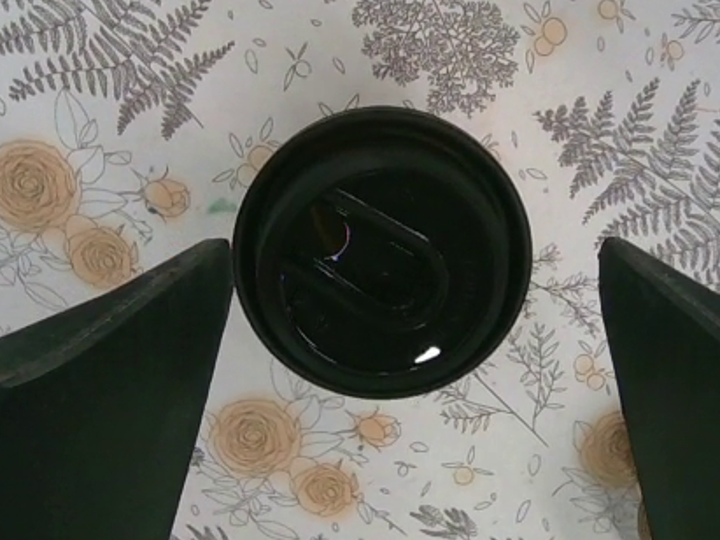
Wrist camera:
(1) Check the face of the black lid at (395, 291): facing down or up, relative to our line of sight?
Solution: Down.
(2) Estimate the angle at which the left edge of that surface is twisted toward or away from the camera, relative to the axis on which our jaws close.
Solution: 7° toward the camera.
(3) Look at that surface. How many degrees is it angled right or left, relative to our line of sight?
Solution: 5° right.
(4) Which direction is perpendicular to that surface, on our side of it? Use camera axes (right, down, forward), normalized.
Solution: x=0.03, y=0.31, z=-0.95
